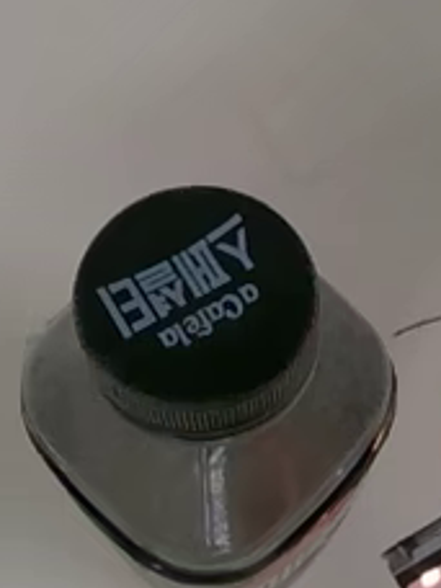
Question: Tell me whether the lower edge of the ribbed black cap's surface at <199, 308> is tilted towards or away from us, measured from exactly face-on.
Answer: Towards us

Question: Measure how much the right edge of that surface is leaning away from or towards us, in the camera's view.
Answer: 2° towards us

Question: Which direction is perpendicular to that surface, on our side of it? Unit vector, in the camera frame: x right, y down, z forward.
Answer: [-0.02, -0.39, -0.92]

